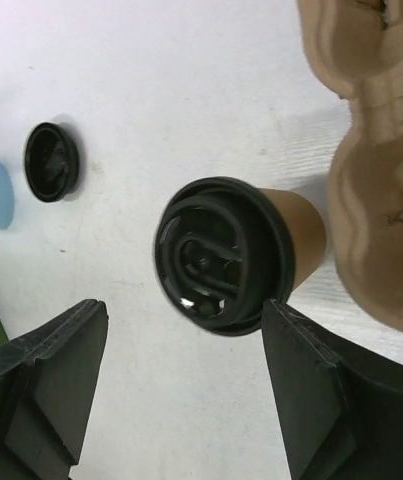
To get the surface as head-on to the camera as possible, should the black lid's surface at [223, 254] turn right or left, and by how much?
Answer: Turn it right by 35°
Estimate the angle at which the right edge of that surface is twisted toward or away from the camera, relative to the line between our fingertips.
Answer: Toward by 40°
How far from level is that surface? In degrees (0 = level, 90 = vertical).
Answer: 1°
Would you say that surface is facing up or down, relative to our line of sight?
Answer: Down
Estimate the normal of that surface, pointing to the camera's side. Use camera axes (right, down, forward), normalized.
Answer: x=-0.61, y=0.14, z=-0.78
